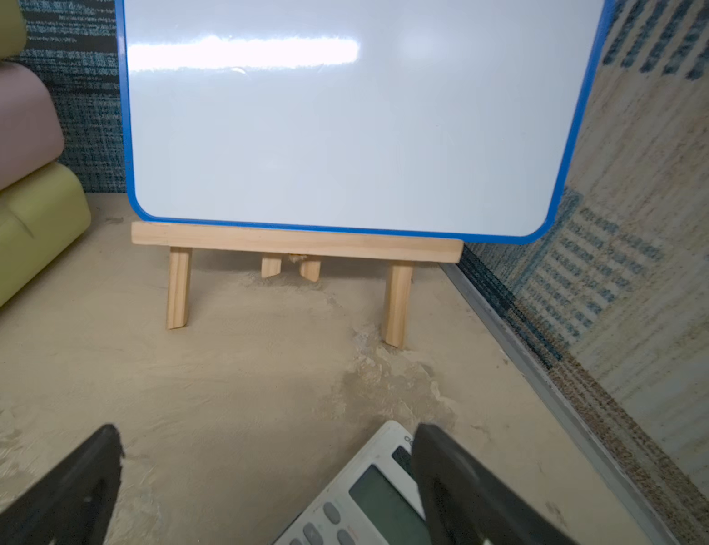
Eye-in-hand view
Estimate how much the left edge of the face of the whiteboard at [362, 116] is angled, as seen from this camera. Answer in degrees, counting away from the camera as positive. -15
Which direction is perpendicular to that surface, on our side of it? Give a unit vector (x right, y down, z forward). (0.24, 0.28, -0.93)
